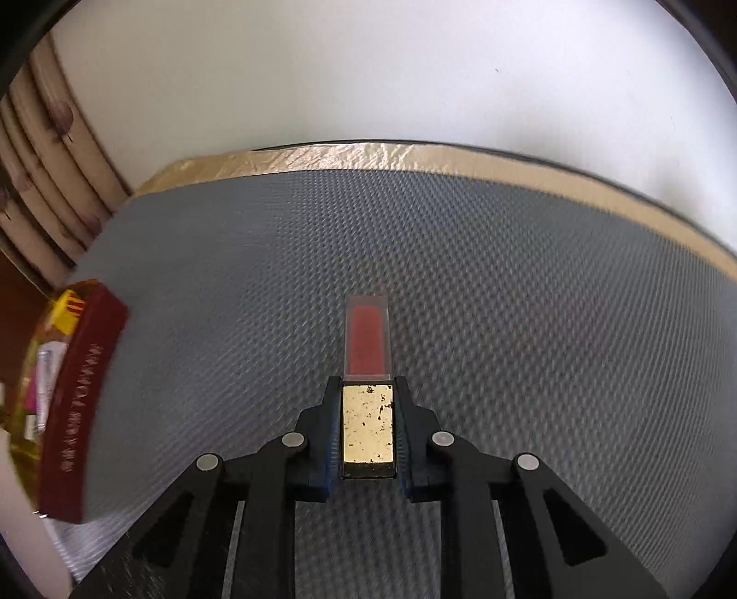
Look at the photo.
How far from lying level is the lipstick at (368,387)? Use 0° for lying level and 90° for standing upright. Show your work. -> Ends: upper (367,295); lower (368,478)
Axis, lower to upper (right, down, forward): x=-0.01, y=-0.74, z=0.68
Up: x=-0.19, y=-0.56, z=-0.81
Result: 8°
